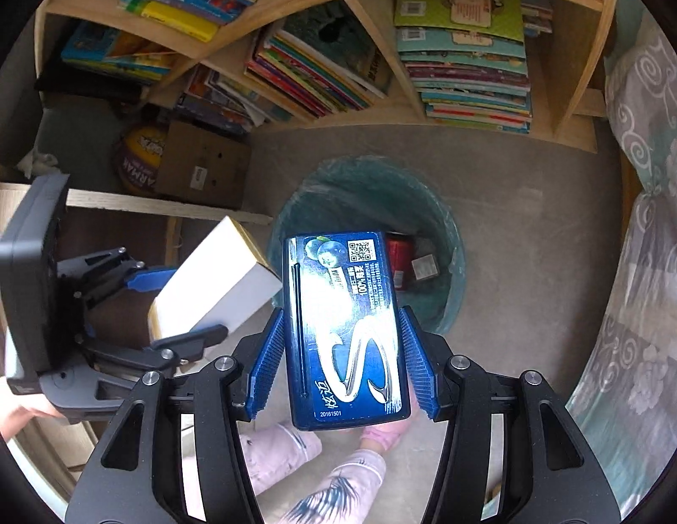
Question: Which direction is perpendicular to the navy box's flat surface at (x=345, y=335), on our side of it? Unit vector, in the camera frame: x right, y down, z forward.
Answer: (0.00, -0.37, -0.93)

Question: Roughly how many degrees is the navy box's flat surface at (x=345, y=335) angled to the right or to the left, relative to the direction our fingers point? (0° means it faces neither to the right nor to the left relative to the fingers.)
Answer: 1 degree to the right.

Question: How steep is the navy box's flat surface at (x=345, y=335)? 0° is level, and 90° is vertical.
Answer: 36 degrees.

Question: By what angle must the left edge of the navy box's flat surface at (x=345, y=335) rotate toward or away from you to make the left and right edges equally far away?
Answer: Turn it 1 degree away from me.

